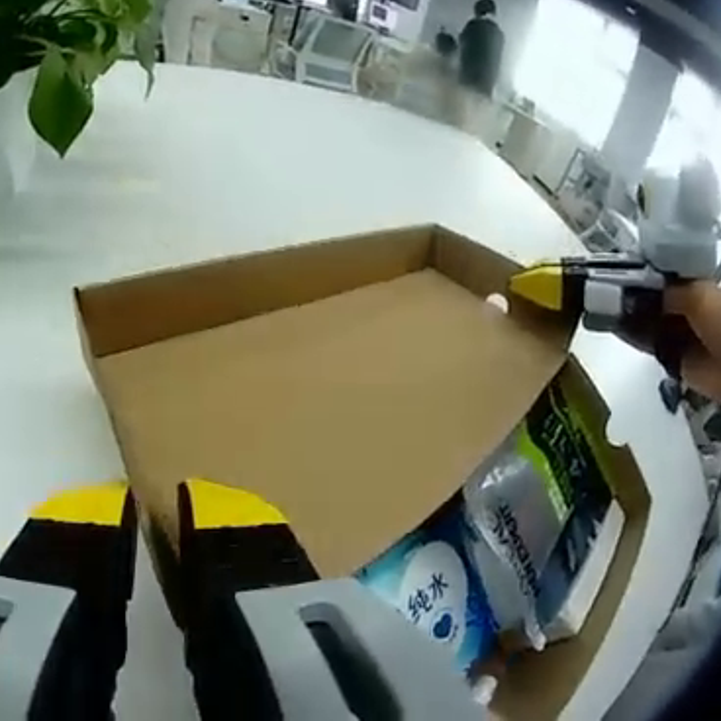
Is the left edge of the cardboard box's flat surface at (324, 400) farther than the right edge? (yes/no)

No

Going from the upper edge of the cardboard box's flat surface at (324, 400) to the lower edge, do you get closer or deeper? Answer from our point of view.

Closer

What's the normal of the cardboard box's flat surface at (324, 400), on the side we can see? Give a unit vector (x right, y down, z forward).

[0.24, -0.77, -0.59]

